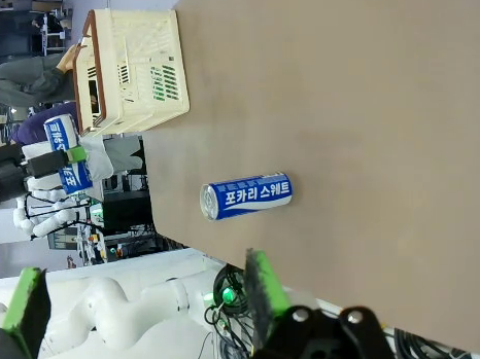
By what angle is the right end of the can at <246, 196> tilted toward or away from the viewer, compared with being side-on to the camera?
Away from the viewer by 26 deg.

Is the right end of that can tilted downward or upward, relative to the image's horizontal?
Upward.

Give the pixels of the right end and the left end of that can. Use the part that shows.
<292, 187> and <200, 205>

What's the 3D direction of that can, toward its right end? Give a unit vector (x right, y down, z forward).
(0.89, -0.15, 0.43)

